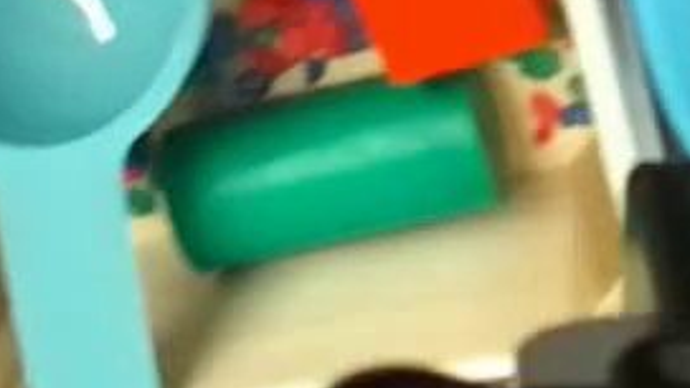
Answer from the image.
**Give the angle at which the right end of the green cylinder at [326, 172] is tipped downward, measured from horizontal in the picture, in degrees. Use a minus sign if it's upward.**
-12

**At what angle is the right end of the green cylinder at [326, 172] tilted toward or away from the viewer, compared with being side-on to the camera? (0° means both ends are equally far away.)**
toward by 16 deg

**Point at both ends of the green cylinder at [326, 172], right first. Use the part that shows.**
[492, 138] and [159, 206]

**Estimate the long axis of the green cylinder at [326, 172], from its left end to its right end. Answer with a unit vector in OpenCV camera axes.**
x=0.94, y=-0.19, z=-0.27

